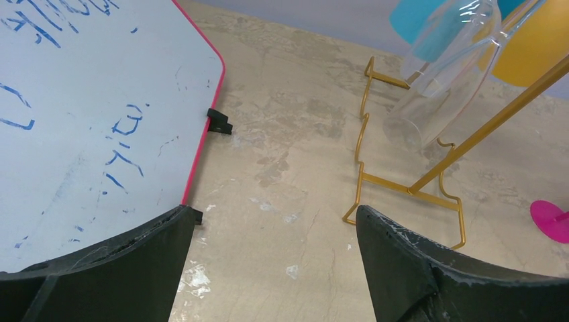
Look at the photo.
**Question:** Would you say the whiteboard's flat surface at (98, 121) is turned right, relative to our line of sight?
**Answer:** Yes.

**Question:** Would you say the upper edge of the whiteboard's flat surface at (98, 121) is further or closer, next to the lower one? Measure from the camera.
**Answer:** Further.

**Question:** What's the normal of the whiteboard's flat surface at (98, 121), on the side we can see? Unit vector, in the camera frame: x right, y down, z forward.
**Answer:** x=0.87, y=-0.19, z=-0.46

